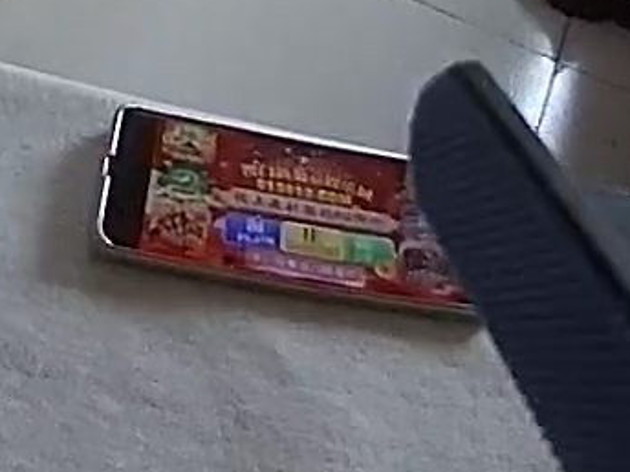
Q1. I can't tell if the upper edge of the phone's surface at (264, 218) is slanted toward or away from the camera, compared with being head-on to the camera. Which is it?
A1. Away from the camera

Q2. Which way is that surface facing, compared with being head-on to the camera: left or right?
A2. Right

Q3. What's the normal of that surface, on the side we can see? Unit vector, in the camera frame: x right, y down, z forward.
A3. x=0.32, y=-0.60, z=-0.73

